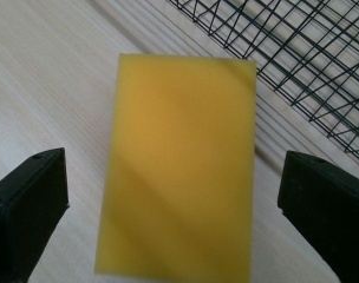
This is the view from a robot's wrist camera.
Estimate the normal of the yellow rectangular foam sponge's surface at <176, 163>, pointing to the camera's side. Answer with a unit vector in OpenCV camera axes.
(0.04, -0.18, -0.98)
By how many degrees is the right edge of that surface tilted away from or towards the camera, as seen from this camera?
1° away
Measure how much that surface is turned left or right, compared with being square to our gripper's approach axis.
6° left
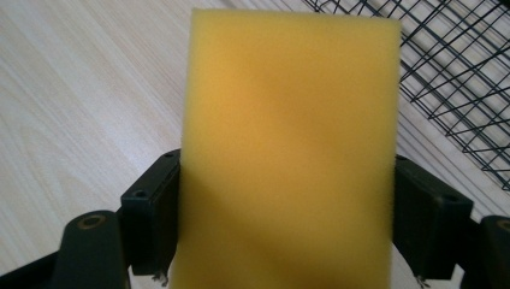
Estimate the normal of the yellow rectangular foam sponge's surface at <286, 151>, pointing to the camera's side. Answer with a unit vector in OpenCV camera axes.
(-0.01, 0.00, -1.00)
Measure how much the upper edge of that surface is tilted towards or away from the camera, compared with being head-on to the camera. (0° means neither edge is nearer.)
1° towards
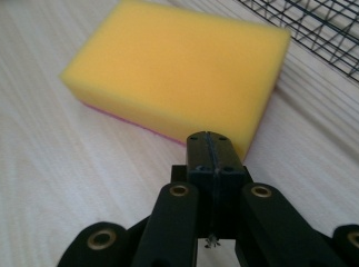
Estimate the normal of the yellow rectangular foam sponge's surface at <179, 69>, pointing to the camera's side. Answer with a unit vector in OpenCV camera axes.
(-0.11, -0.40, -0.91)
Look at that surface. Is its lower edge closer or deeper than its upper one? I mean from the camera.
closer
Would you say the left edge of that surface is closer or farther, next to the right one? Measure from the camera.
farther
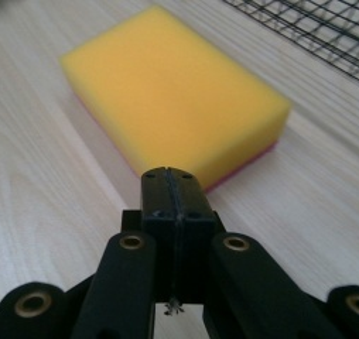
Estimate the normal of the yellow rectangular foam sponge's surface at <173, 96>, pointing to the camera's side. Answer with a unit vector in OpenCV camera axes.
(-0.05, -0.47, -0.88)
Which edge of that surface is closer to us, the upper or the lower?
lower
